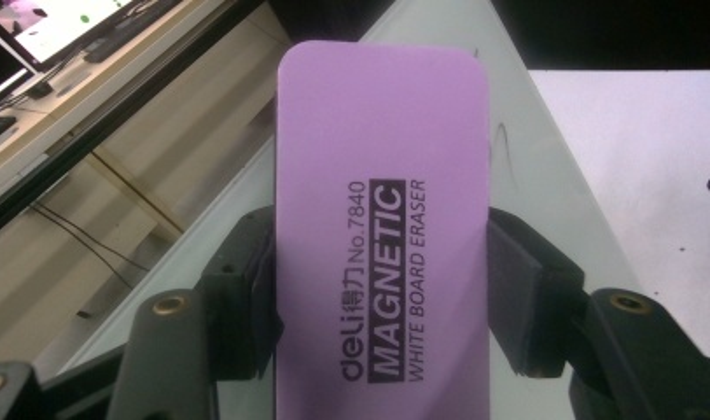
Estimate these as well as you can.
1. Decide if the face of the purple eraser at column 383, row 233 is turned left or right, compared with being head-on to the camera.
Right.
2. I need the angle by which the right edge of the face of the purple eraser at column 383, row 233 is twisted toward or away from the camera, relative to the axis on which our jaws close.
Away by 4°.
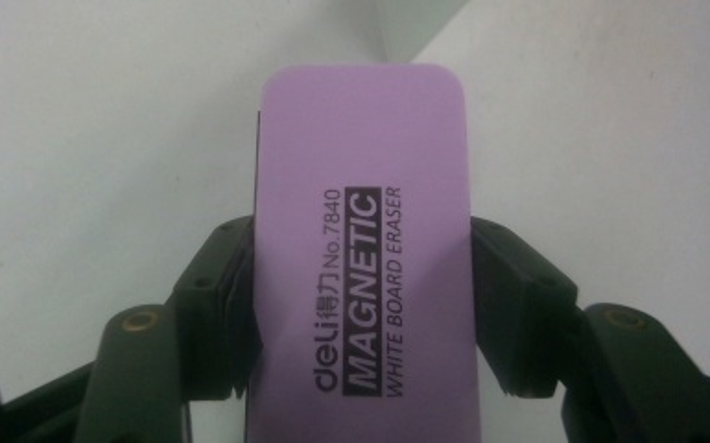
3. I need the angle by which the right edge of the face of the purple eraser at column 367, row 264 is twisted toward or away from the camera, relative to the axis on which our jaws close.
Toward by 1°.
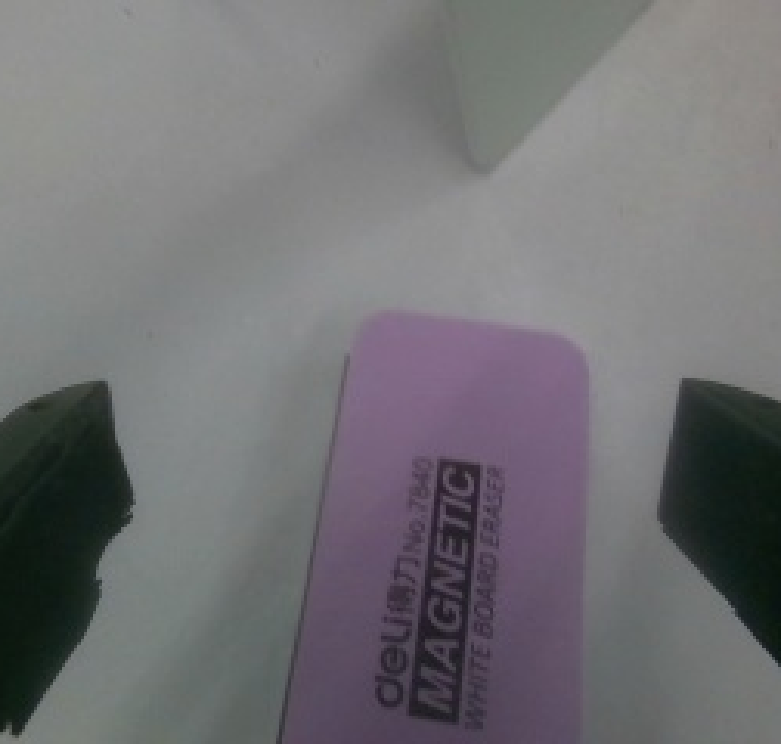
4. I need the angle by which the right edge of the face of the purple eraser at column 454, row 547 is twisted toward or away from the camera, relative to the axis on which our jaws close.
Toward by 2°.
